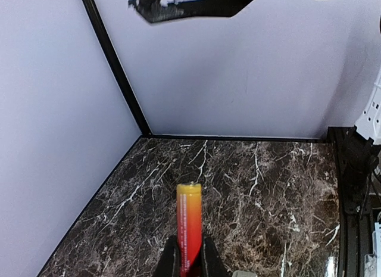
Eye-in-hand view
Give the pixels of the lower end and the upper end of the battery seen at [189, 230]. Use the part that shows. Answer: [188, 276] and [191, 183]
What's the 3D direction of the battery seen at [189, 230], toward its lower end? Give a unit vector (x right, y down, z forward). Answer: x=-0.03, y=0.97, z=-0.22
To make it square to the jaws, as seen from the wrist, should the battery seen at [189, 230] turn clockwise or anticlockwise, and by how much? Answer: Turn it anticlockwise by 4°.
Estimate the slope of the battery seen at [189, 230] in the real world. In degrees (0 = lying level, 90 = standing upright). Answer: 38°.
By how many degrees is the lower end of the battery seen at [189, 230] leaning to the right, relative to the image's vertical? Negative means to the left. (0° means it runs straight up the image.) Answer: -2
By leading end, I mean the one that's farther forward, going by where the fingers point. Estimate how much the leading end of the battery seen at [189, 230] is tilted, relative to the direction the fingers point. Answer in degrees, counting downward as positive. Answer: -52
